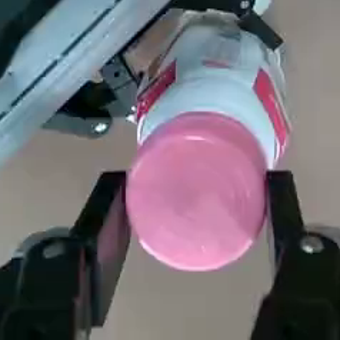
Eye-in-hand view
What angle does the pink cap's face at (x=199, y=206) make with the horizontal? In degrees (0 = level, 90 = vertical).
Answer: 10 deg
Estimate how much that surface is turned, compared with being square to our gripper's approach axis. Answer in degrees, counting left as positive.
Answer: 6
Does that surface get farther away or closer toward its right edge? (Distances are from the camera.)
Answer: closer
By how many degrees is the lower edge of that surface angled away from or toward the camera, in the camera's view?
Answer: away from the camera by 18 deg
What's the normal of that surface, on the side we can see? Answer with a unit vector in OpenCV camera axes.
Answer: (-0.21, 0.25, -0.95)
